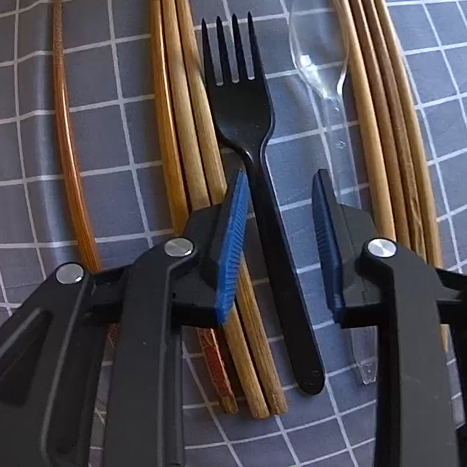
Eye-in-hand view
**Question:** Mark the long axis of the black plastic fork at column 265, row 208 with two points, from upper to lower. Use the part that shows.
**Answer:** column 221, row 15 and column 316, row 394

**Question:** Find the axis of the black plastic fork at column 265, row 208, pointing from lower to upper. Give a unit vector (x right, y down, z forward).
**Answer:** (-0.23, -0.96, -0.13)

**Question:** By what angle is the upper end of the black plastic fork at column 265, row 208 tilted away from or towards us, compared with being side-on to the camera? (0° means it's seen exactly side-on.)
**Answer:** towards us by 6°

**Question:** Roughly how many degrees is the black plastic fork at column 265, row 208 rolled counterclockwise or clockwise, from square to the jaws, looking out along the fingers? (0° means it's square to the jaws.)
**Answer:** counterclockwise by 16°

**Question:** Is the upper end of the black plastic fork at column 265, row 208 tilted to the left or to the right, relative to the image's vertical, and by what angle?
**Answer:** to the left by 14°

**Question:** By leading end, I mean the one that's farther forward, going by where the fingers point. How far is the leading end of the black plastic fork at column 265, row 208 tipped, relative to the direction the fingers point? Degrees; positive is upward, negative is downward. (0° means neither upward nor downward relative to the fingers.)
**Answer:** 61

